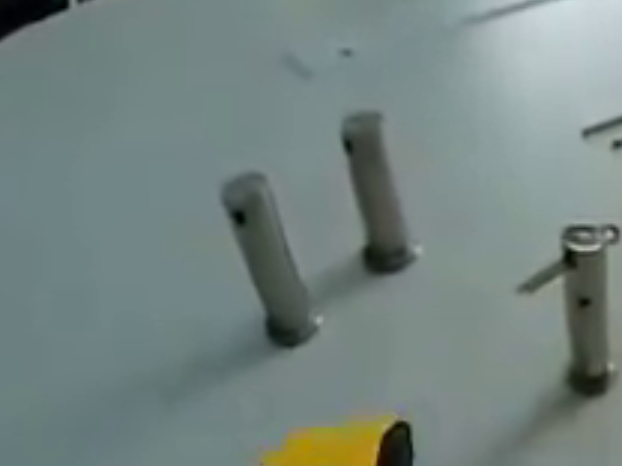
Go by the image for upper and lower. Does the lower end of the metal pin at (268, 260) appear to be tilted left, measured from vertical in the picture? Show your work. Ends: lower (302, 342); upper (240, 175)
Result: No
